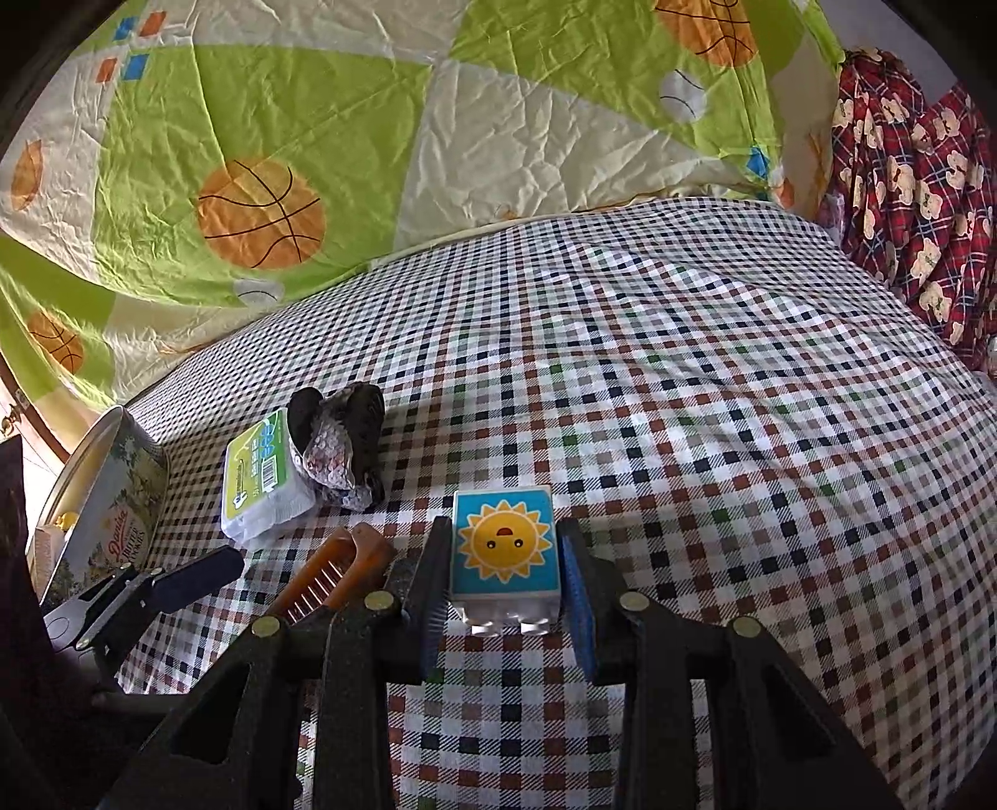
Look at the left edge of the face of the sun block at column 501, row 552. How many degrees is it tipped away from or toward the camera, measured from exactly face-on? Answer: Away from the camera by 6 degrees.
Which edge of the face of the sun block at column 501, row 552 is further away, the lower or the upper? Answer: The upper edge.
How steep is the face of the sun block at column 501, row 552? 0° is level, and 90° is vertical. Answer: 8 degrees.
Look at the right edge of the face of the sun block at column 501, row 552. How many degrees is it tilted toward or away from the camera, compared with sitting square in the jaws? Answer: Toward the camera by 6 degrees.
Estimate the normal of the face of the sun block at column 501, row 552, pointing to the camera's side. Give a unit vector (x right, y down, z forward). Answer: (-0.11, -0.71, -0.69)
